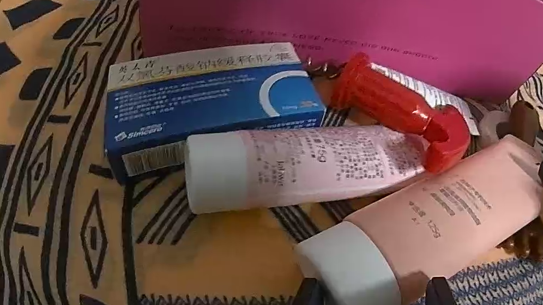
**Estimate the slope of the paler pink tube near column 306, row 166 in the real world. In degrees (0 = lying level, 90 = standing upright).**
5 degrees

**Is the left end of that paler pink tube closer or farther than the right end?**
Closer

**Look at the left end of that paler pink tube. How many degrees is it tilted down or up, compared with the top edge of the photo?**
Down by 6 degrees

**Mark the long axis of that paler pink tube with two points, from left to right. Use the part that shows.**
column 185, row 181 and column 427, row 155

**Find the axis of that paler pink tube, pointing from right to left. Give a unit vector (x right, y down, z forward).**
x=-0.95, y=0.08, z=-0.30

